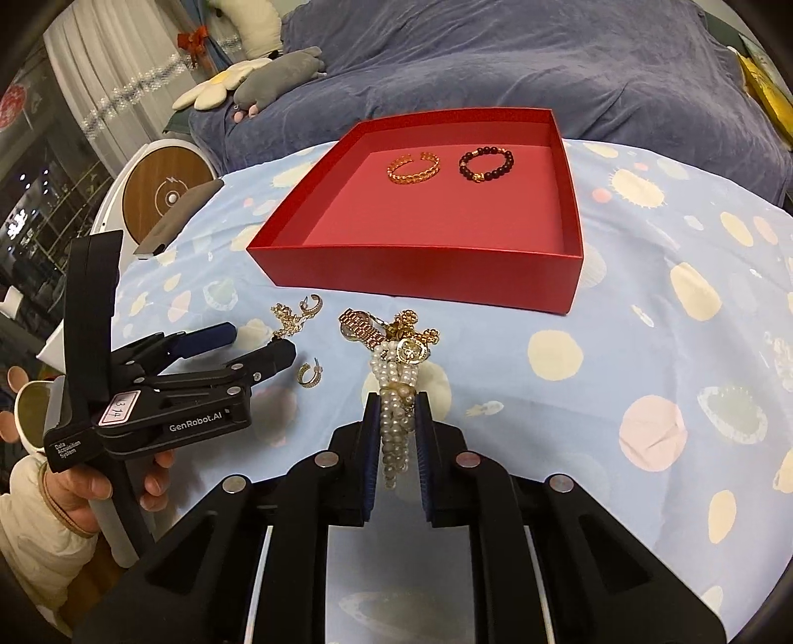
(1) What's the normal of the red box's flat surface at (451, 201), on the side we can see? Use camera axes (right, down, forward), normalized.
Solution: (-0.28, -0.52, -0.81)
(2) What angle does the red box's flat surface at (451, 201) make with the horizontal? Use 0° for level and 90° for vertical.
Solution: 2°
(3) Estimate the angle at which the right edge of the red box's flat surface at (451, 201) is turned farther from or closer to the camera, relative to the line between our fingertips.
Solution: closer to the camera by 17°
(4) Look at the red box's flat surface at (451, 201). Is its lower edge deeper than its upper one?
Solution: no
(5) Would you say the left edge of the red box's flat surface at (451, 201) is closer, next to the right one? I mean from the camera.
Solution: no
